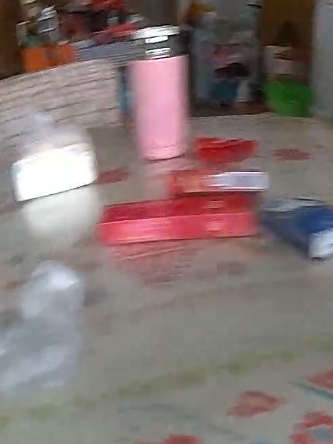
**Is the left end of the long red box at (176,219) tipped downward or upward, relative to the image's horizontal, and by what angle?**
downward by 6°

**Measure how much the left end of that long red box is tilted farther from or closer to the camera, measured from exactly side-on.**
farther from the camera by 2°

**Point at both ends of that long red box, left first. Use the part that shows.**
(96,229) and (257,213)

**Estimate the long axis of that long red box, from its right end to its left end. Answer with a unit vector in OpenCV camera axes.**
[-0.99, 0.09, 0.06]

